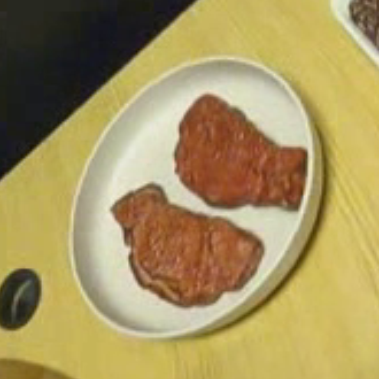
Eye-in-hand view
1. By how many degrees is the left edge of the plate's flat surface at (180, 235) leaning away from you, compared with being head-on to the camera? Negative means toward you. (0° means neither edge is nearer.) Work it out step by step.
Normal (right, down, forward): [-0.64, -0.37, -0.67]
Result: 43
